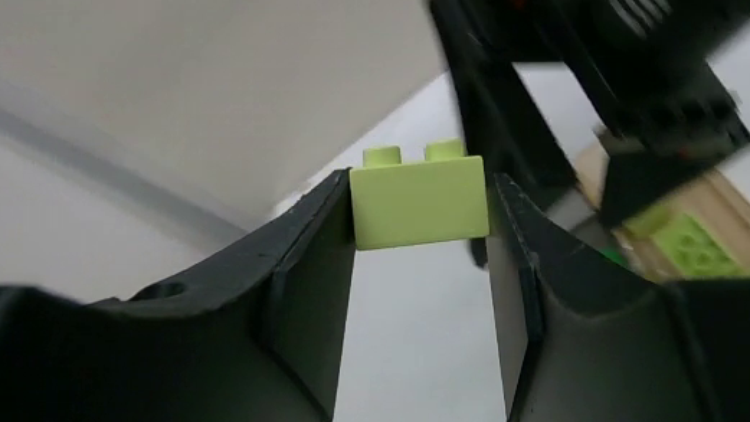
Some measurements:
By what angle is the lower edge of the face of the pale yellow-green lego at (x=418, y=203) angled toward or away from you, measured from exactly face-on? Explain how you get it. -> Normal (right, down, forward): x=-0.06, y=0.08, z=-0.99
Result: Away by 4°
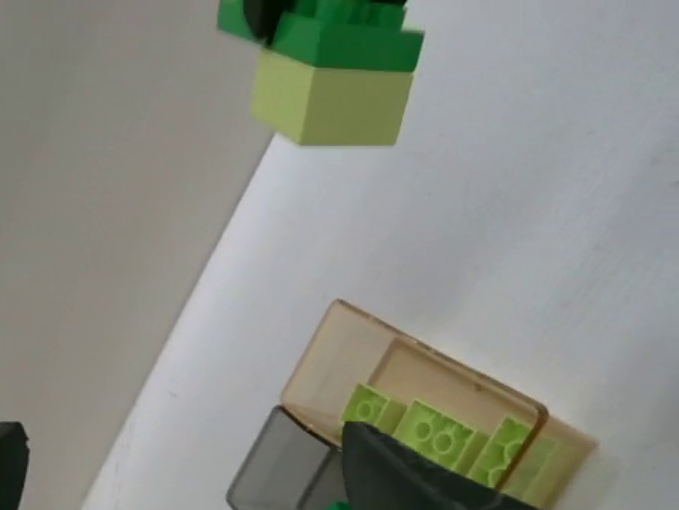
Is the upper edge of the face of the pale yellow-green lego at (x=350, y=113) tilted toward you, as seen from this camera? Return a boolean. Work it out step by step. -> Normal (right, down, forward): x=0.51, y=0.43, z=-0.75
Result: True
